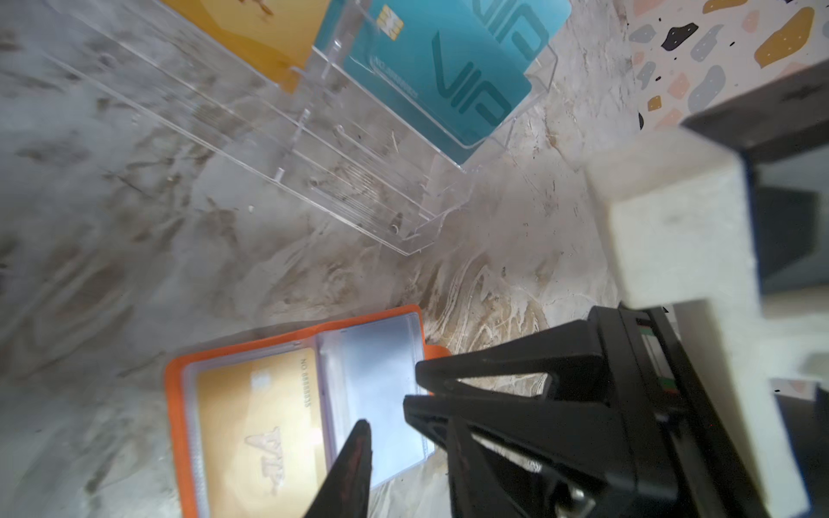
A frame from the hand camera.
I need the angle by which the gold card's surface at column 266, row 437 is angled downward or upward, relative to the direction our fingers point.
Up by 28 deg
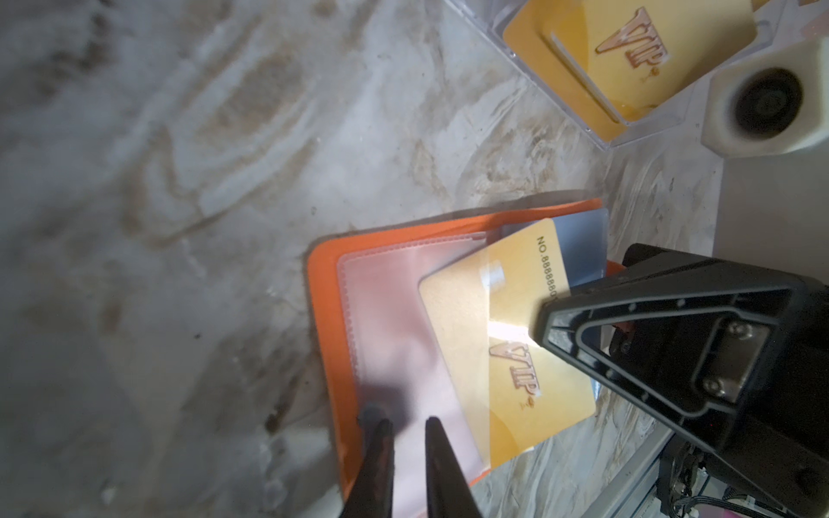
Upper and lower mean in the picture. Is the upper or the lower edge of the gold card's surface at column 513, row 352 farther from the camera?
Lower
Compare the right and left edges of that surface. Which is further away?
Right
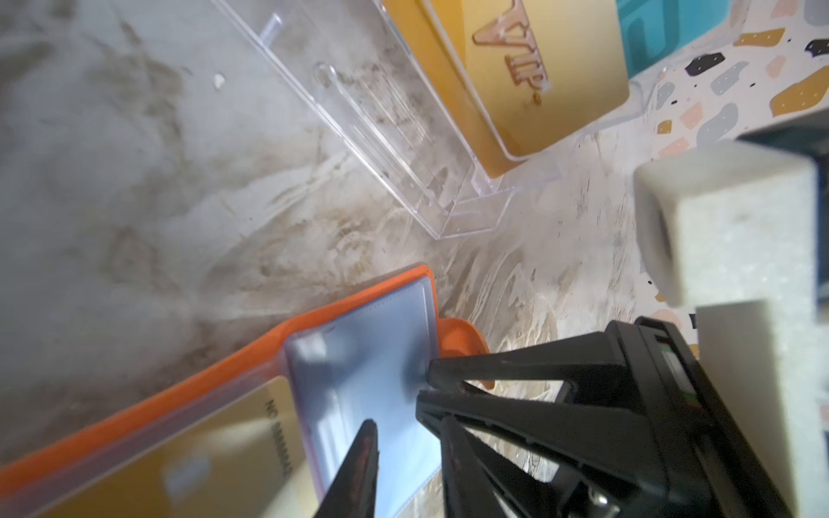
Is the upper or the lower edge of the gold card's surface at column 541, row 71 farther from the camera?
Lower
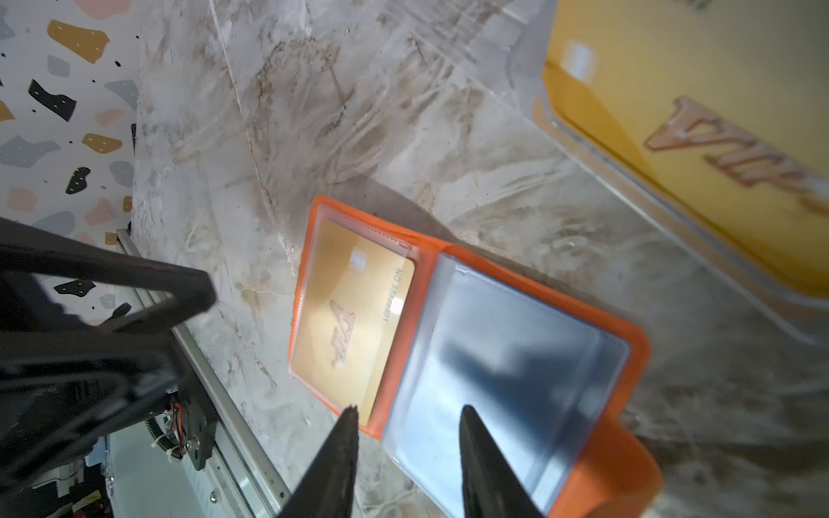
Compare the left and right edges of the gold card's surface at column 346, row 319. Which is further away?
Left
